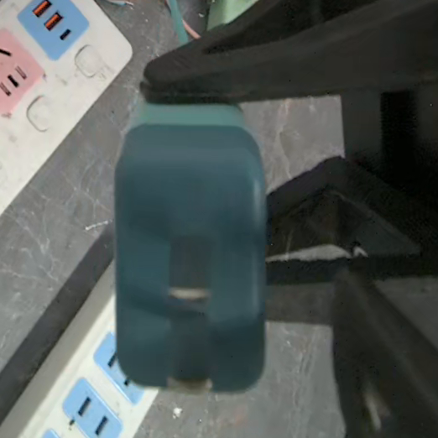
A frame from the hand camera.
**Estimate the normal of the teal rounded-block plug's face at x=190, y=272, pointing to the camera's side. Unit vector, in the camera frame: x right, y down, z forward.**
[0.07, 0.38, -0.92]

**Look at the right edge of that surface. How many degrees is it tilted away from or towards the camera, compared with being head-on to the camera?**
1 deg away

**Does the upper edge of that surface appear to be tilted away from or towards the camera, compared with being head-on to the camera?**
towards

